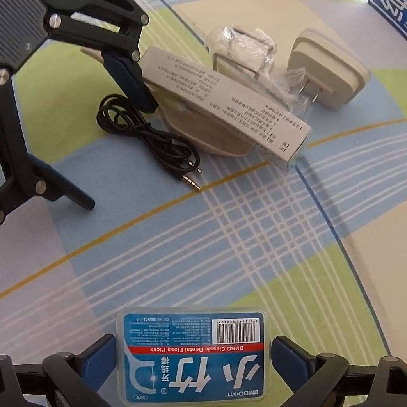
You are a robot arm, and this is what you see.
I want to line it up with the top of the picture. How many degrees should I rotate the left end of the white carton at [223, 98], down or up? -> turn it 30 degrees down
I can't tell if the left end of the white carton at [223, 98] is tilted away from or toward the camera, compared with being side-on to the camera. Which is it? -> away from the camera
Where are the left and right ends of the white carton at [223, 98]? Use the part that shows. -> [141, 58] and [299, 148]
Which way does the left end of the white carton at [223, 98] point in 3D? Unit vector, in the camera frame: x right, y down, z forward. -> [-0.77, -0.59, 0.24]
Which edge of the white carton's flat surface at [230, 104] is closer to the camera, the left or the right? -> the right edge
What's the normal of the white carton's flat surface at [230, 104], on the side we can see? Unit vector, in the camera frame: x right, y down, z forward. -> [-0.25, -0.07, -0.97]
